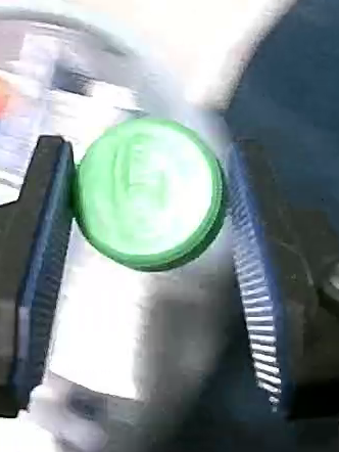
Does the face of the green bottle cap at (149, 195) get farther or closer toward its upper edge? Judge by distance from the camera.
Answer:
farther
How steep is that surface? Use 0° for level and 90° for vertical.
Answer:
17°
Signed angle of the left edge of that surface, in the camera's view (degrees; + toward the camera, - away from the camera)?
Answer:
-7
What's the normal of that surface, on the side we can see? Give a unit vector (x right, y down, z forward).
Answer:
x=-0.09, y=-0.23, z=-0.97
